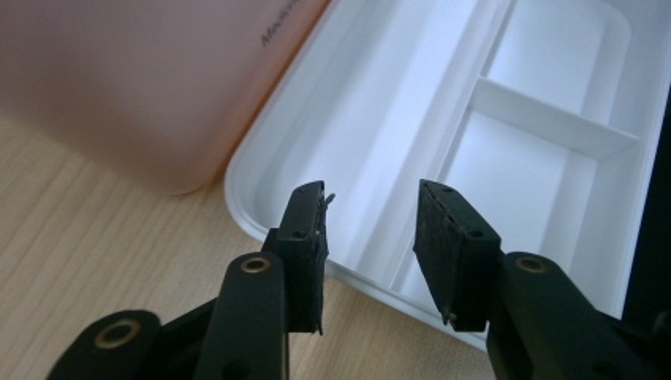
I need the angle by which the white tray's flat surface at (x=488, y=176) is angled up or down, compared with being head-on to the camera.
22 degrees up
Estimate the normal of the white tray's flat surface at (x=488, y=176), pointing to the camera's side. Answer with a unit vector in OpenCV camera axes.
x=0.01, y=-0.31, z=-0.95
